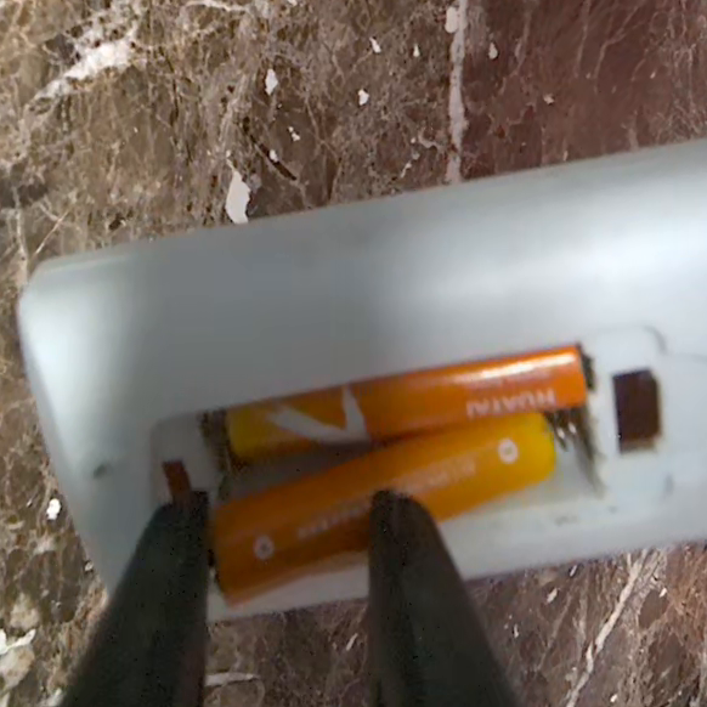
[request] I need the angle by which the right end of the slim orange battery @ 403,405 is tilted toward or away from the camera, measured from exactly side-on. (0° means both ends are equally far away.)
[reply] toward by 1 degree
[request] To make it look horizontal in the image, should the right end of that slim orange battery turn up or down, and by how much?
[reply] turn it down by 10 degrees
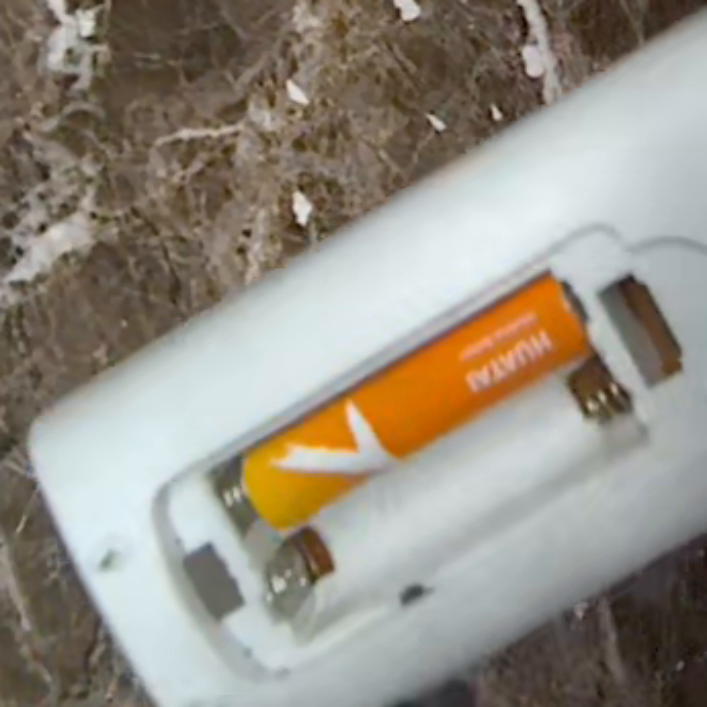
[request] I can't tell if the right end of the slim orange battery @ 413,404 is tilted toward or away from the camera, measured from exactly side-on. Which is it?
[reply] toward
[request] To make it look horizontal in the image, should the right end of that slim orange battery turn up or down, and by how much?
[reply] turn it down by 31 degrees
